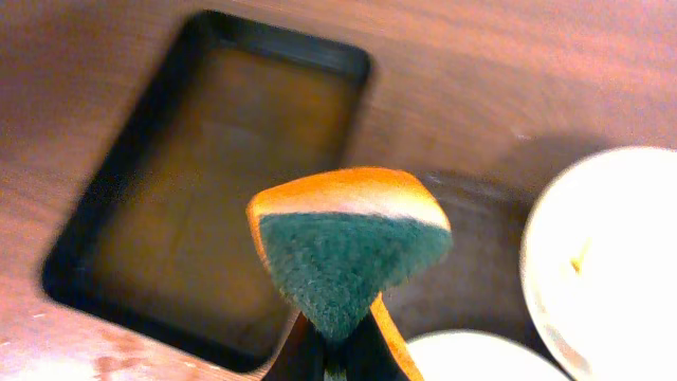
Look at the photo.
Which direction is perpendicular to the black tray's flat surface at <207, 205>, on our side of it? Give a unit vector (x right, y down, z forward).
(-0.01, -0.31, -0.95)
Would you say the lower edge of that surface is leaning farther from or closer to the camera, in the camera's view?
Closer
